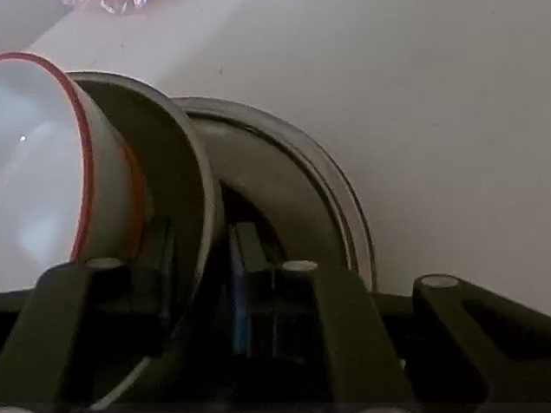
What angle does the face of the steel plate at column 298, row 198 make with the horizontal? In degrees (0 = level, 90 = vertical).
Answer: 9 degrees
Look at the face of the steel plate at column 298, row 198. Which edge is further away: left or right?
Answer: left
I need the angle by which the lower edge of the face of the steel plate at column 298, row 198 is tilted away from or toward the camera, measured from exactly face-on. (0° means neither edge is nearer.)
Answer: toward by 32 degrees
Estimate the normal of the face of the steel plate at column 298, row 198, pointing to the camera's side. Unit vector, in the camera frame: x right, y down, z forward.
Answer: [-0.19, -0.52, -0.83]
